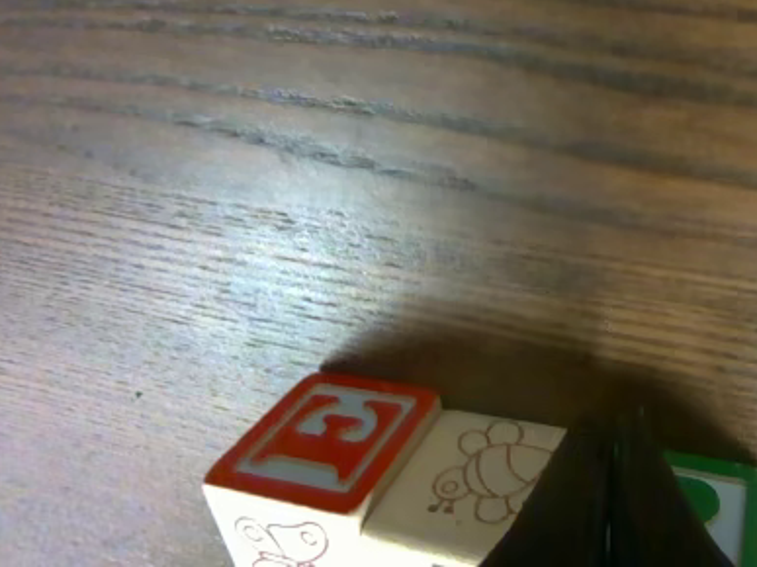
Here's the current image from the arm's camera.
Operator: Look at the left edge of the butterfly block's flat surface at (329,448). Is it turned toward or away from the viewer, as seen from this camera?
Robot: away from the viewer
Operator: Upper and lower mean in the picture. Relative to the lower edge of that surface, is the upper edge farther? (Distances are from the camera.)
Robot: yes
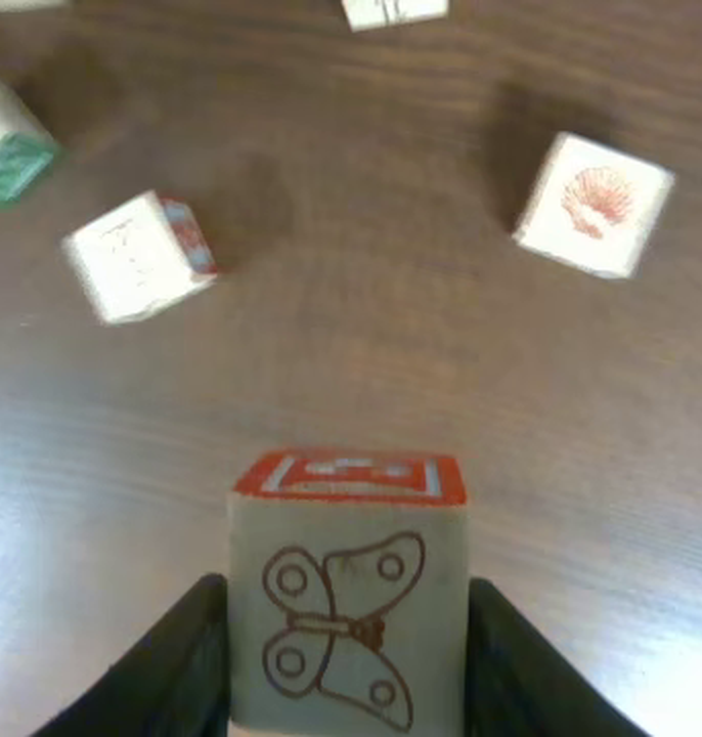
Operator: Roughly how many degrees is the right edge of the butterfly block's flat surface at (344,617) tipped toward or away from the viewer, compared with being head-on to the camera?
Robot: 7° toward the viewer
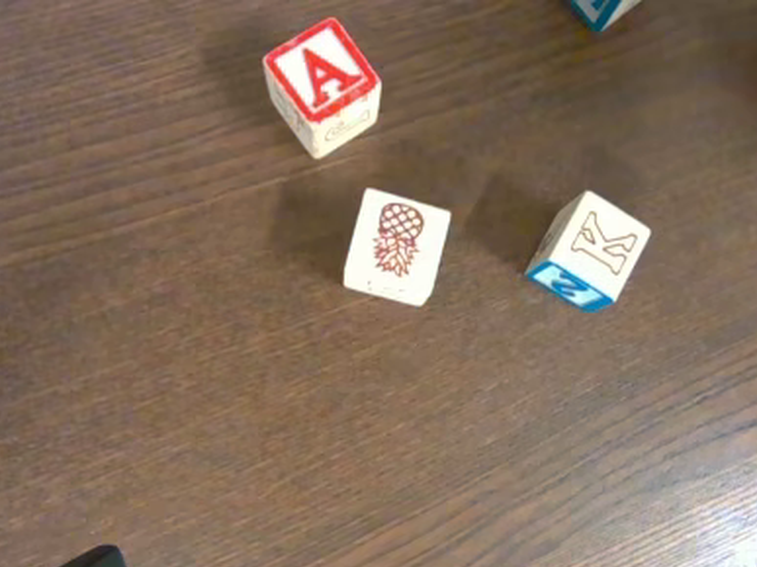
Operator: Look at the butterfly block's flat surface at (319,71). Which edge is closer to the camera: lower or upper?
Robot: the lower edge
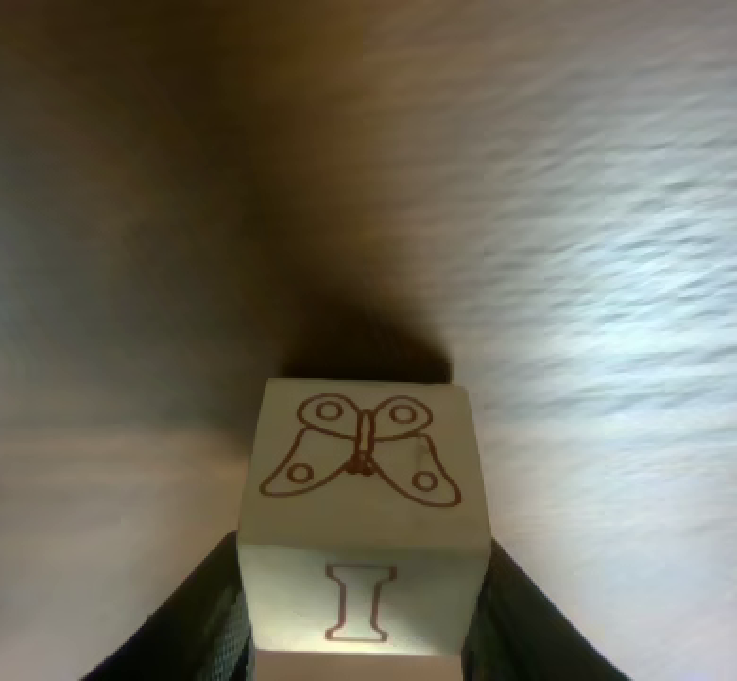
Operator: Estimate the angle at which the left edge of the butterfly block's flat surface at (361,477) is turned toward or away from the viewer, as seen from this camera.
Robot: 2° toward the viewer
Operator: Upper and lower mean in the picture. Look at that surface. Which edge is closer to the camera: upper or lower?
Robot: the lower edge
